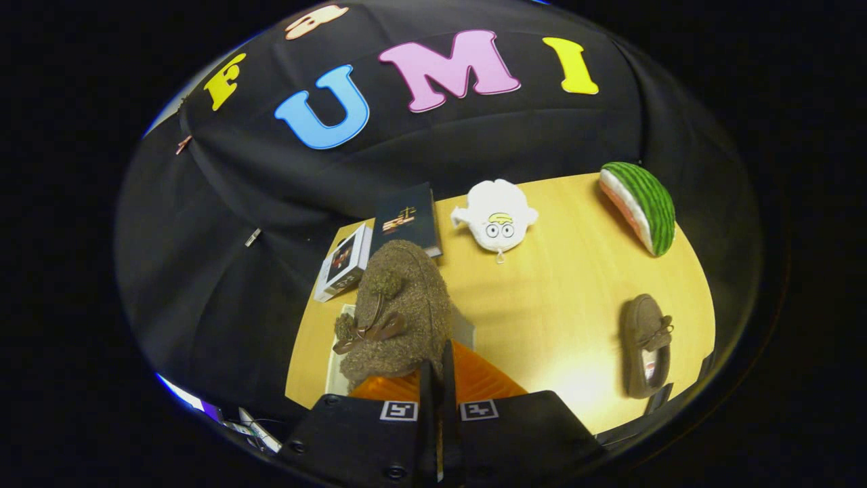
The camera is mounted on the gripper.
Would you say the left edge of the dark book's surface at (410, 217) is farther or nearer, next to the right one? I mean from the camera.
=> Farther.
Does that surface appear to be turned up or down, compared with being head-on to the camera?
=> Up.
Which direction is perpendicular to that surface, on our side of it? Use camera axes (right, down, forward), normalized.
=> [-0.35, -0.61, -0.71]
